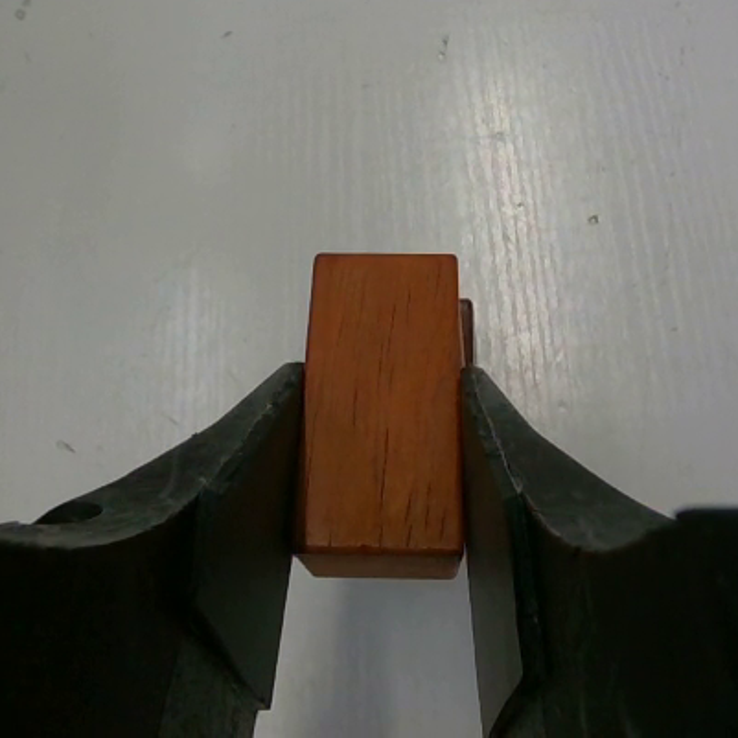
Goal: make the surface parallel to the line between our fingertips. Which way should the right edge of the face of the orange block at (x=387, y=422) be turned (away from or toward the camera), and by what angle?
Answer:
0 degrees
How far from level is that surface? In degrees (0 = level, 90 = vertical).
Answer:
17 degrees
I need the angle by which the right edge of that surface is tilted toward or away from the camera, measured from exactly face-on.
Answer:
toward by 2 degrees
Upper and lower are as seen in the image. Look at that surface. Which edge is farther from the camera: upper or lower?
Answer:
upper
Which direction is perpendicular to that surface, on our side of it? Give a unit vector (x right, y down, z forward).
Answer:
x=-0.06, y=-0.38, z=-0.92
